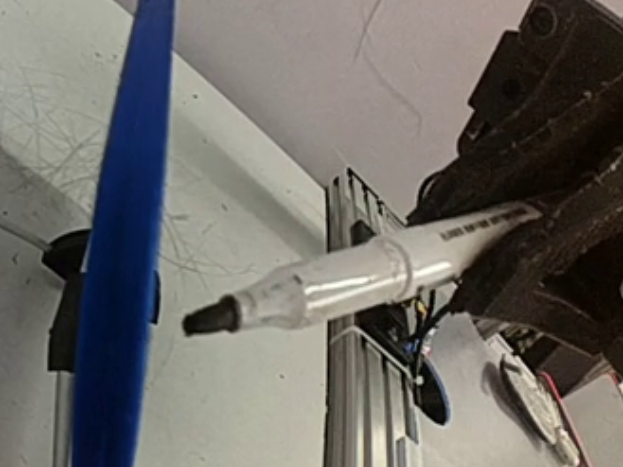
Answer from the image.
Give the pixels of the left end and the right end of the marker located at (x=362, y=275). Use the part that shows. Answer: (x=183, y=333) and (x=539, y=209)
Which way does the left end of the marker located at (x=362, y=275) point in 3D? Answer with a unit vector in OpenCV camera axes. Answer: (-0.75, 0.20, -0.63)
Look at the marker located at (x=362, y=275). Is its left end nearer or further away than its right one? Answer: Nearer.
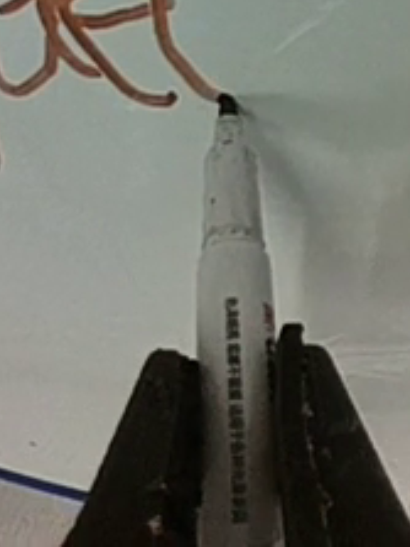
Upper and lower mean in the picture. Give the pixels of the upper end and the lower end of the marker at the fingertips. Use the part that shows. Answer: (x=228, y=94) and (x=242, y=546)
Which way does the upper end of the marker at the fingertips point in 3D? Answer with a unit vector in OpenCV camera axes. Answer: (0.01, -0.67, 0.74)
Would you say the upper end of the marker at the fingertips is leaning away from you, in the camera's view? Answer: Yes.
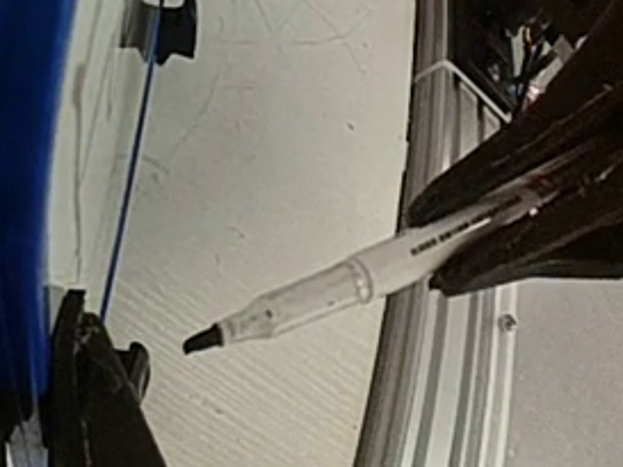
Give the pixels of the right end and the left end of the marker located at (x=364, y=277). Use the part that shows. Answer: (x=538, y=190) and (x=183, y=348)
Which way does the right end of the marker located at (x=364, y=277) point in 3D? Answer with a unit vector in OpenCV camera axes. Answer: (0.86, -0.33, 0.39)
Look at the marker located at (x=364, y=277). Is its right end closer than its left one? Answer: No.
